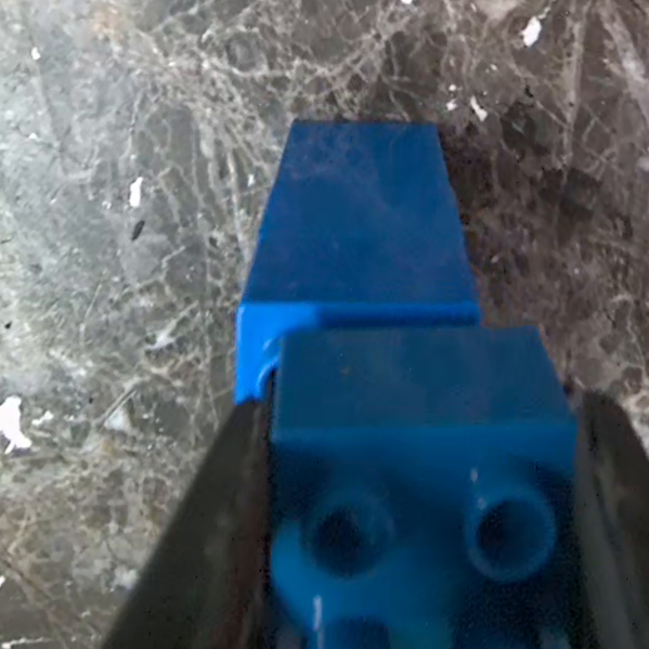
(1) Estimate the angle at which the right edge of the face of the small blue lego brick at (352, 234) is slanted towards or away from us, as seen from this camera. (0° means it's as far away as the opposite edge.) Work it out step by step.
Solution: Normal (right, down, forward): x=0.00, y=-0.87, z=-0.49
Result: away from us by 2 degrees
